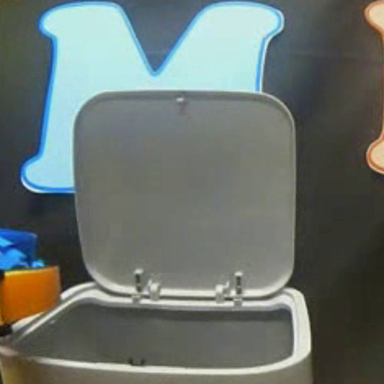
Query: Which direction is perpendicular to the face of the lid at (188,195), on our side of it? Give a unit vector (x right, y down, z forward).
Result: [-0.06, 0.17, -0.98]
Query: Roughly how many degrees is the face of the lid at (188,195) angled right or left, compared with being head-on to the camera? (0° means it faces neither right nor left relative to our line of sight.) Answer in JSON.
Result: {"direction": "left", "degrees": 4}
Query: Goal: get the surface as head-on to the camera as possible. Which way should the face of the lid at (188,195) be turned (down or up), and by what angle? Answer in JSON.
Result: {"turn": "up", "degrees": 10}
